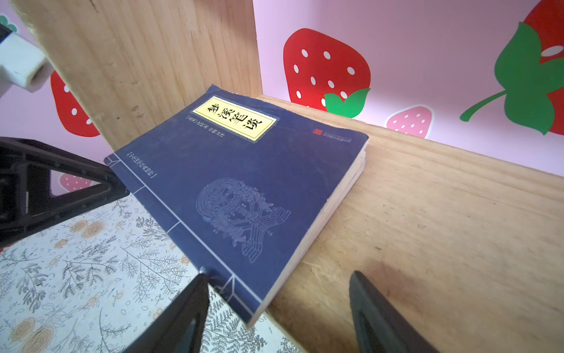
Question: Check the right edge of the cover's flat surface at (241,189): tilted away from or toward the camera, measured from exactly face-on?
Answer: Toward

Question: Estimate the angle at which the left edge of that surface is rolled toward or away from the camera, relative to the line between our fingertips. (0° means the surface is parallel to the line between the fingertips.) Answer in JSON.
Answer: {"direction": "away", "degrees": 8}

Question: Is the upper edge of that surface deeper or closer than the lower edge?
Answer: Deeper

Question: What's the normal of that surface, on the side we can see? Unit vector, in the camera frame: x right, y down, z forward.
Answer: (-0.12, -0.66, -0.74)

